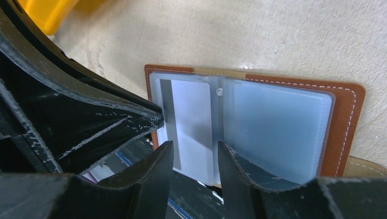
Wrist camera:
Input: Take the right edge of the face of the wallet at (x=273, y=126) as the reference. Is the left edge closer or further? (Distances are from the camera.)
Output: further
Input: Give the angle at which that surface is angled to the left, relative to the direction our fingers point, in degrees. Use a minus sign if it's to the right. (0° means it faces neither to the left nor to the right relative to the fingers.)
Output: 37
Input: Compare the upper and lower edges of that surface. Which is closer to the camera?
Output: the upper edge
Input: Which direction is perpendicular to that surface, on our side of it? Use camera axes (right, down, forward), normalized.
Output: (-0.58, 0.29, -0.76)
